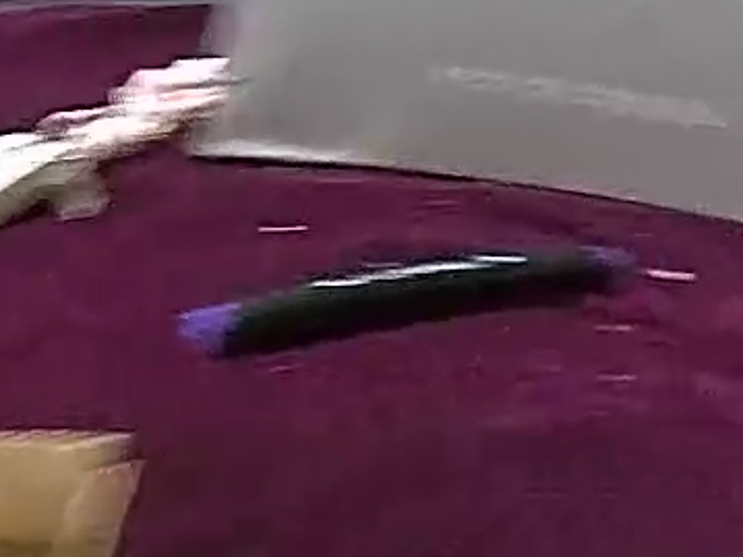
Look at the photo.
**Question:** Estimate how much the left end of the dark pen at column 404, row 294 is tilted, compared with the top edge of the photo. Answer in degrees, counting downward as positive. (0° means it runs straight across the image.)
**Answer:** 10

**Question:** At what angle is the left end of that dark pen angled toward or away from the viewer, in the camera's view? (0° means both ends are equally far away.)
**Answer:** Toward by 26°.

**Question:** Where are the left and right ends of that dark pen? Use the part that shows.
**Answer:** column 181, row 342 and column 632, row 264

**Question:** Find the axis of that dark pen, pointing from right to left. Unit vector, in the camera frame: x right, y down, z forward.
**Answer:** x=-0.91, y=0.08, z=-0.41

